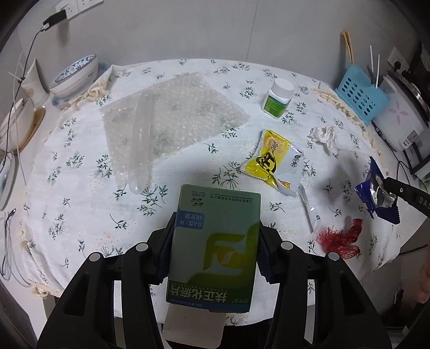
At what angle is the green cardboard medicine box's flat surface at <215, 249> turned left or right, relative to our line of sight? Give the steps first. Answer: Normal (right, down, forward): (0.03, -0.38, -0.92)
Result: 2° right
